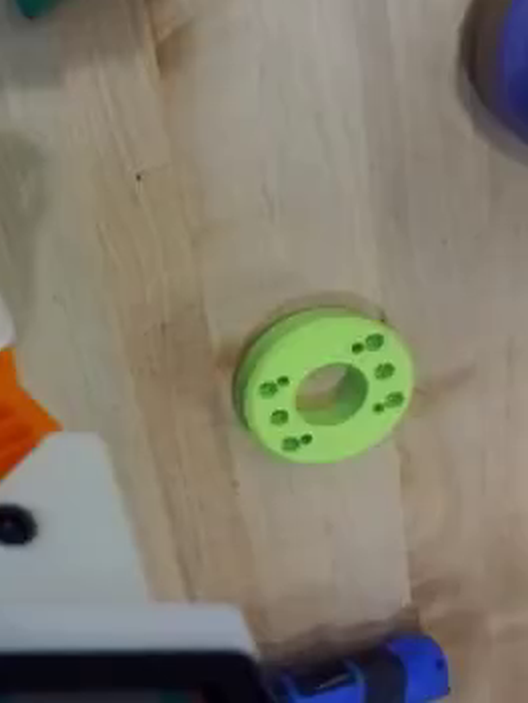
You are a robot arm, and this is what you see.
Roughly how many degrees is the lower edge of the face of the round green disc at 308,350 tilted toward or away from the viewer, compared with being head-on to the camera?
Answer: 25° away
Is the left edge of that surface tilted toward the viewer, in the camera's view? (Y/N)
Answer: Y
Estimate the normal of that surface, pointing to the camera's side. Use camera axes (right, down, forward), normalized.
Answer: x=0.41, y=0.38, z=-0.83
